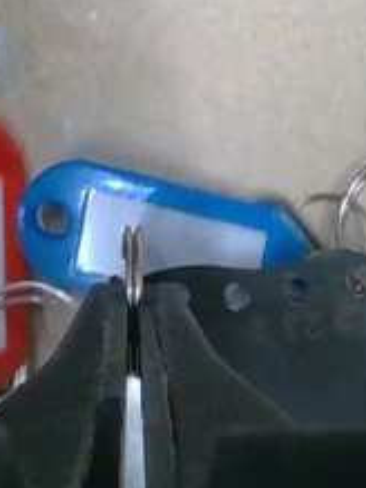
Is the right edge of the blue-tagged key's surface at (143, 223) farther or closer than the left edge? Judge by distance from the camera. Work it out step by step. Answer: Normal (right, down, forward): (-0.20, 0.14, -0.97)
Result: Closer
